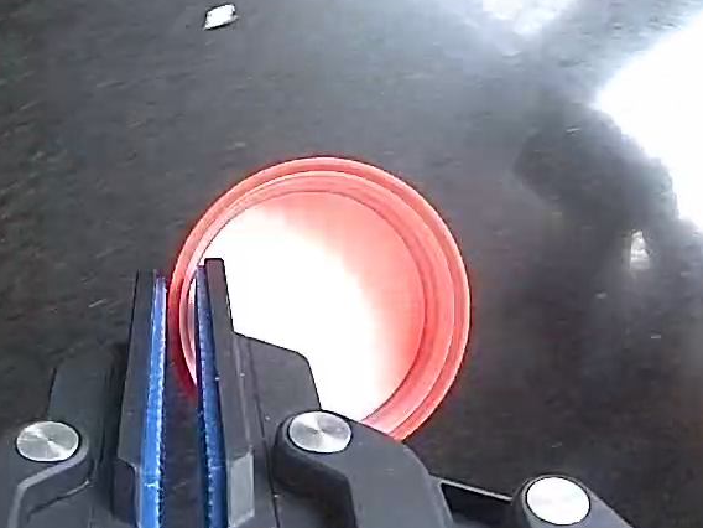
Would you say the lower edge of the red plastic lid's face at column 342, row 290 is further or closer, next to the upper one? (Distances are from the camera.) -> Closer.
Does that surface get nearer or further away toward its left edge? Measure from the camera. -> Nearer.
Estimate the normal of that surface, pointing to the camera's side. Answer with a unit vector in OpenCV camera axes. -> x=0.24, y=-0.19, z=-0.95
